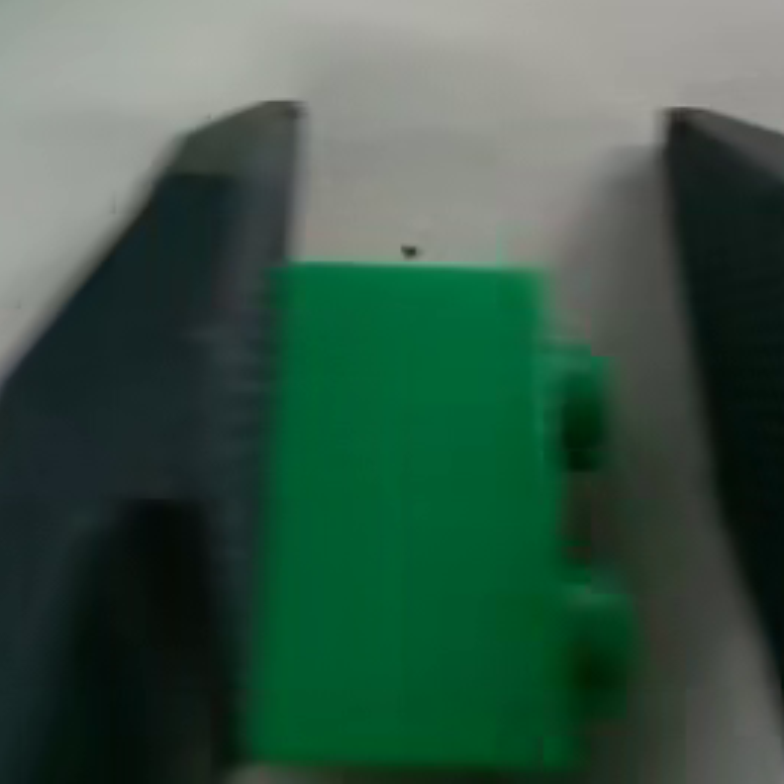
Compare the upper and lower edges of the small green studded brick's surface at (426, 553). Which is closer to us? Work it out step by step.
Normal (right, down, forward): (0.04, -0.42, -0.91)
Result: the lower edge
